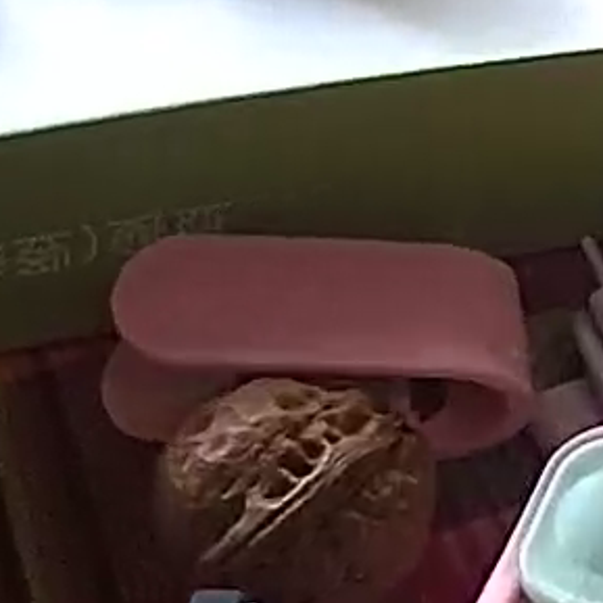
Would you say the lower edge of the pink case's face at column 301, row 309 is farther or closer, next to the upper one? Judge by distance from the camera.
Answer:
Closer
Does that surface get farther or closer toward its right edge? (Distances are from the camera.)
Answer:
Farther
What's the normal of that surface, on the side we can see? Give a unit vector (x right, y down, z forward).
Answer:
(0.12, -0.65, -0.75)
